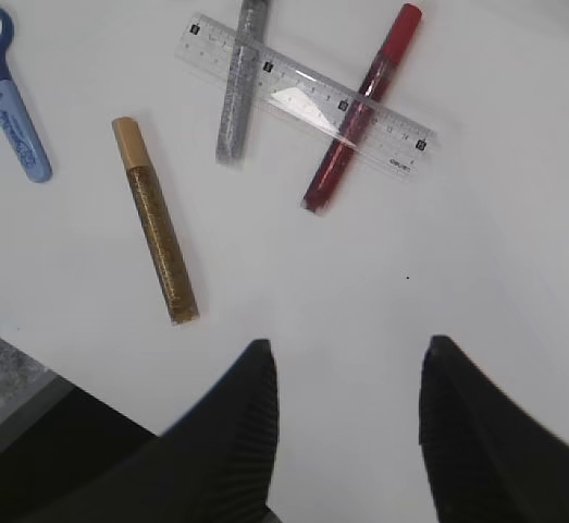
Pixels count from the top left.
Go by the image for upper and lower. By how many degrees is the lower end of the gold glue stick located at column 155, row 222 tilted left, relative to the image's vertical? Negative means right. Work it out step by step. Ends: lower column 186, row 322; upper column 123, row 117
Result: -17
